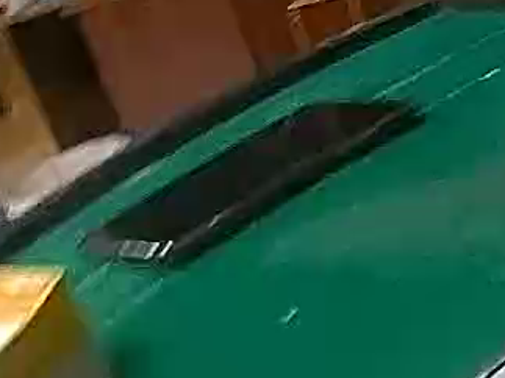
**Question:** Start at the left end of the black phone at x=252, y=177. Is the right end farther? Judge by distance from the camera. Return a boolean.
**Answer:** True

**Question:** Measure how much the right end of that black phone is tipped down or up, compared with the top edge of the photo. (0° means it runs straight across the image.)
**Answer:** 29° up.

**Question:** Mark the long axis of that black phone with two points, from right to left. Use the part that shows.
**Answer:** x=410, y=97 and x=100, y=267

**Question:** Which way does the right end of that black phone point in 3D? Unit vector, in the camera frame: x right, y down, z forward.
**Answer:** [0.76, -0.44, 0.48]

